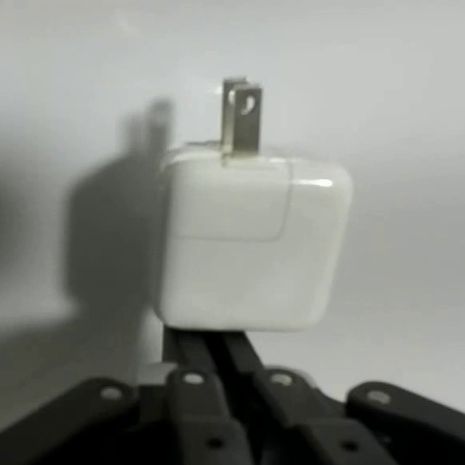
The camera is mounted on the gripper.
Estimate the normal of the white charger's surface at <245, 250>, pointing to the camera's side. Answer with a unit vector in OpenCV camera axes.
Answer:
(0.19, 0.38, -0.91)
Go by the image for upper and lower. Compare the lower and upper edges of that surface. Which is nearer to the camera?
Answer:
The upper edge
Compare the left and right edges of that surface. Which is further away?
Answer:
The right edge
